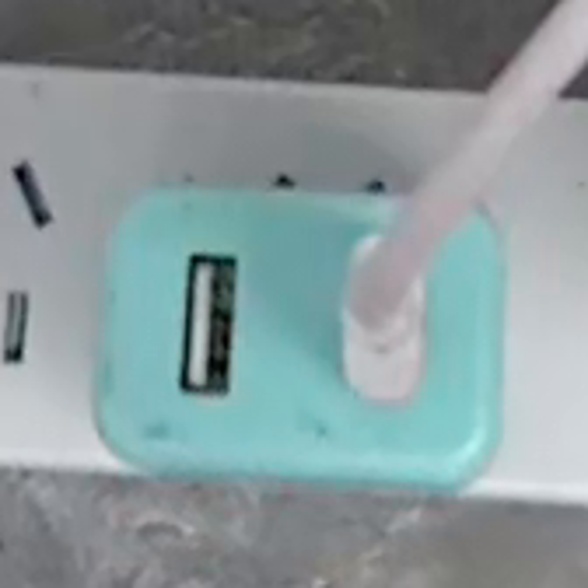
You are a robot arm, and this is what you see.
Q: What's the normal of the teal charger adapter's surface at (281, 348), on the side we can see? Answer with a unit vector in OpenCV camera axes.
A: (-0.03, -0.04, -1.00)
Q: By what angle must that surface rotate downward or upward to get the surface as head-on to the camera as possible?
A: Turn it down by 1°
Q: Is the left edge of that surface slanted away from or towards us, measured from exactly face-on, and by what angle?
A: Away by 2°
